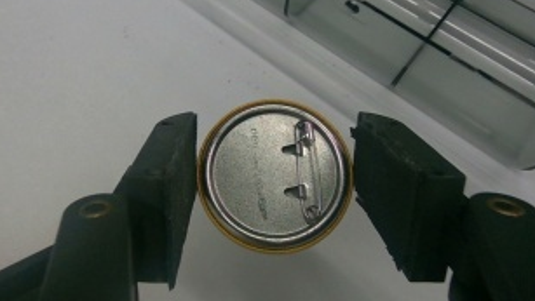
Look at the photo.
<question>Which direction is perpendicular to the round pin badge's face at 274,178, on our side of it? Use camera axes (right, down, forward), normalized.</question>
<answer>x=0.02, y=-0.20, z=-0.98</answer>
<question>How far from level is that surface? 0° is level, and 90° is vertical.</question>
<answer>8 degrees.</answer>
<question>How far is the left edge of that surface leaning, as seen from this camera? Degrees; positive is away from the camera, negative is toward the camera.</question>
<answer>-2</answer>
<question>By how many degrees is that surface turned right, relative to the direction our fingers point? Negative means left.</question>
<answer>-4</answer>
